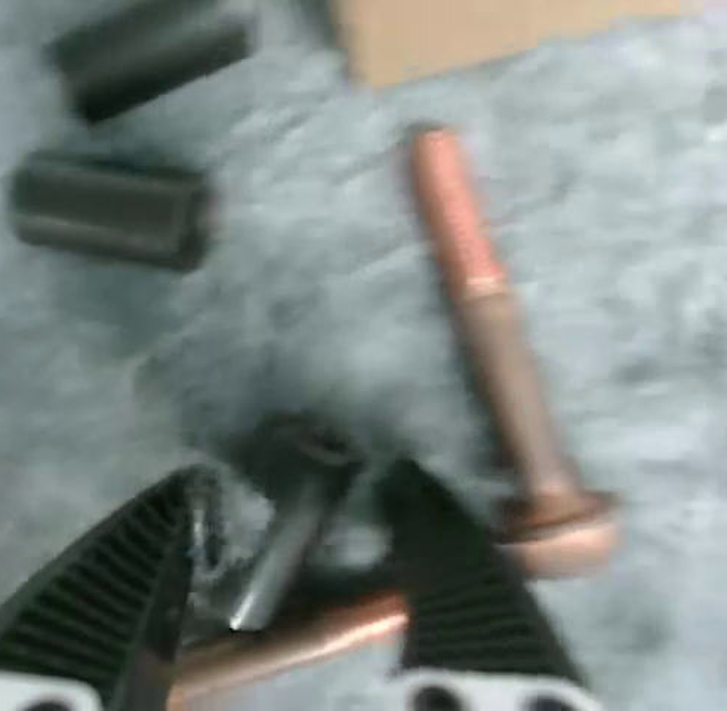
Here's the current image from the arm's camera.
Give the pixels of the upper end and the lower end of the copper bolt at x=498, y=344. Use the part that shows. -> x=427, y=128 and x=575, y=574
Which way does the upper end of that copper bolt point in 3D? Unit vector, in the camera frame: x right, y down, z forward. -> [-0.32, -0.95, -0.08]
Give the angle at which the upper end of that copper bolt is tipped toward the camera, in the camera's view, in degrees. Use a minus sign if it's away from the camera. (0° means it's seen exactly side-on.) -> 8
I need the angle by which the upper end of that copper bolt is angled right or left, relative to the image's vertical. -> left by 18°
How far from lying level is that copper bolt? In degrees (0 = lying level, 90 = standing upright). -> 0°
